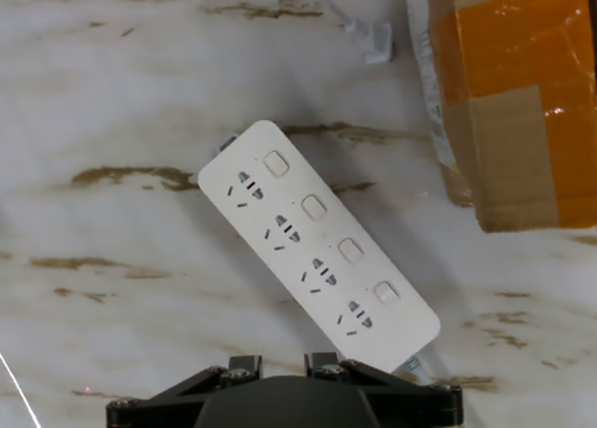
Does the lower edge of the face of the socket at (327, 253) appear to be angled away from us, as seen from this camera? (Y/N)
Y
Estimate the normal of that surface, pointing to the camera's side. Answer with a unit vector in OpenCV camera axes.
[-0.01, 0.08, -1.00]
